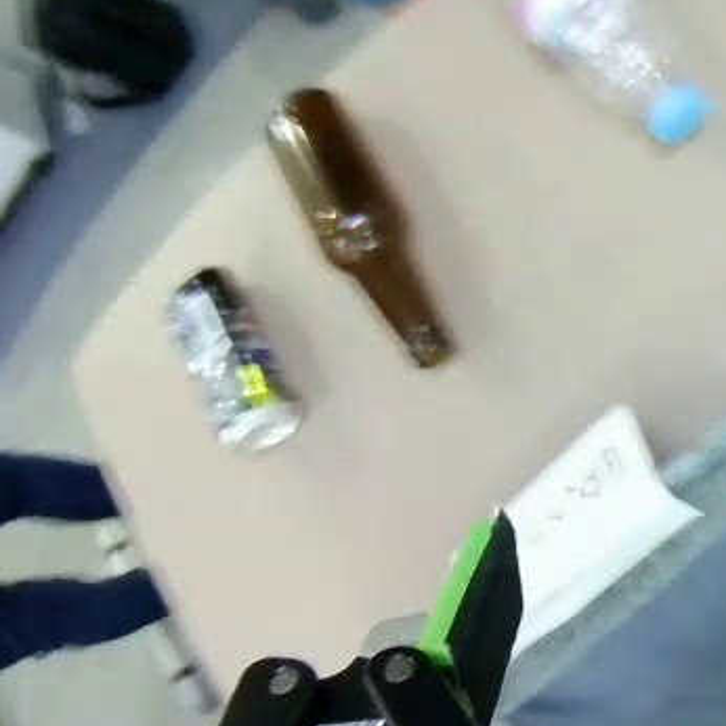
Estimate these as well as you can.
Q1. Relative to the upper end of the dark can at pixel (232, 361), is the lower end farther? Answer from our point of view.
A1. No.

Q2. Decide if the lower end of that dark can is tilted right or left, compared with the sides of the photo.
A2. Right.

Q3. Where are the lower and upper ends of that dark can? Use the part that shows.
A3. (273, 446) and (195, 274)

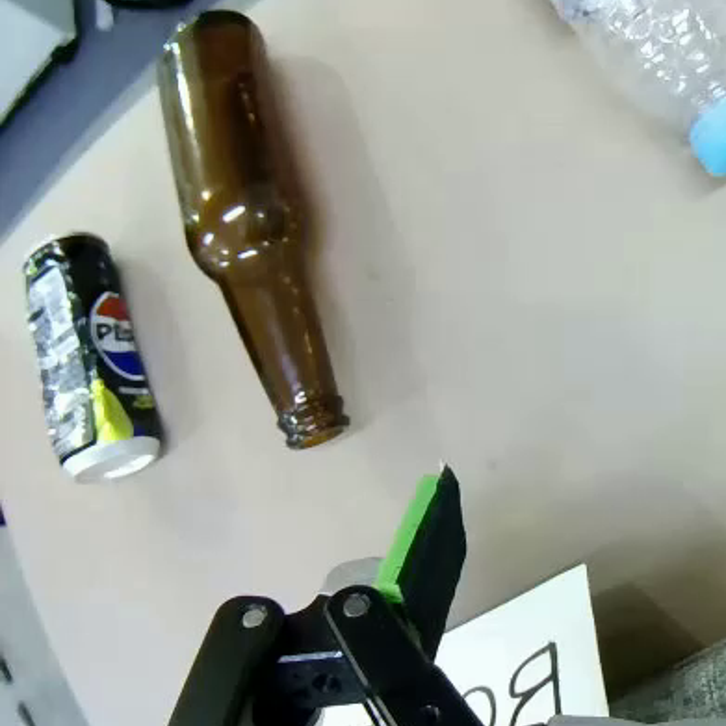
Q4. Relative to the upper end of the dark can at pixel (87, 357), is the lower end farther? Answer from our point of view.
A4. No.

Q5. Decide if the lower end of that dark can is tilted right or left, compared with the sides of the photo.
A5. Right.

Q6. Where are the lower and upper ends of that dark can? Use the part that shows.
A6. (121, 476) and (64, 236)

